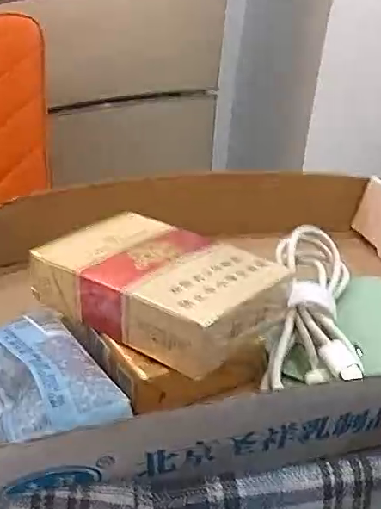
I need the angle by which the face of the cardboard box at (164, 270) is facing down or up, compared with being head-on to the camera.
Up by 62 degrees.
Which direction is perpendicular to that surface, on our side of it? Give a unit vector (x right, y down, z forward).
(0.06, -0.90, -0.43)
